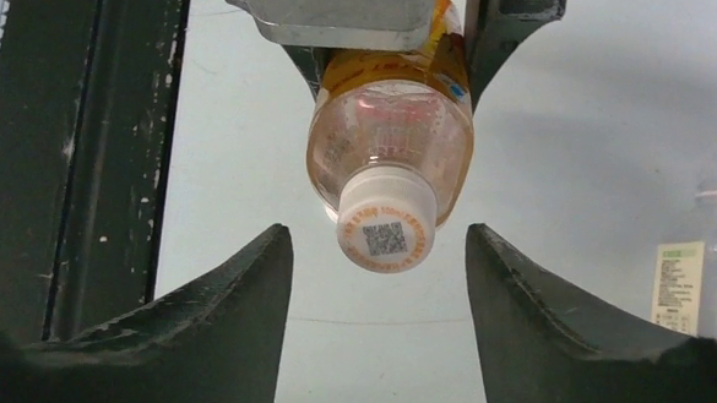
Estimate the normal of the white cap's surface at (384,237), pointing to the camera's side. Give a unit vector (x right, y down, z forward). (-0.06, 0.56, -0.83)
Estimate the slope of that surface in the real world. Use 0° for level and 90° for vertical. 45 deg.
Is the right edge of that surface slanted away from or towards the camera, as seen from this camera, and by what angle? Towards by 2 deg.
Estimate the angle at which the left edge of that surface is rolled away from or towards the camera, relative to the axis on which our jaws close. Away by 1 deg.
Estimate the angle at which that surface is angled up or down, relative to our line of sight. Down by 38 deg.
